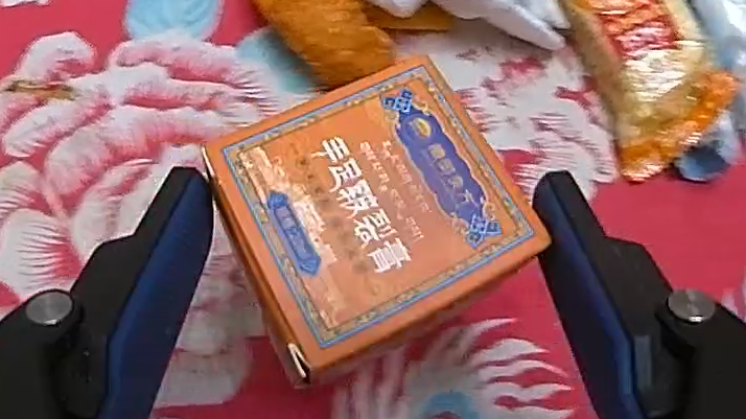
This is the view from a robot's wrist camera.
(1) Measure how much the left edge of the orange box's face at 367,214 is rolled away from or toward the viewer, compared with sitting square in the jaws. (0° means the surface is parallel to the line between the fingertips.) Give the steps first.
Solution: Normal (right, down, forward): x=0.08, y=-0.34, z=-0.94
Line between the fingertips: x=1.00, y=0.00, z=0.01
Result: 4 degrees toward the viewer
